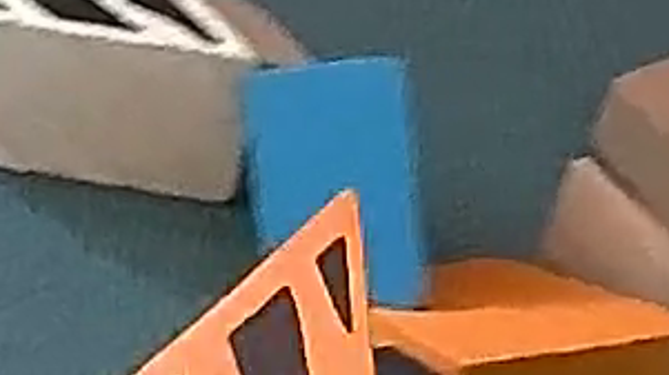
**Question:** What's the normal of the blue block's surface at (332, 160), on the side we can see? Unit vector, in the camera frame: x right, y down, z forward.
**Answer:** x=-0.59, y=0.05, z=-0.81

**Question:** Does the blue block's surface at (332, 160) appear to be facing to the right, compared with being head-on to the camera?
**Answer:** No.

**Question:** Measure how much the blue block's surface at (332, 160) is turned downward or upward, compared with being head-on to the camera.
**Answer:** 2° down.

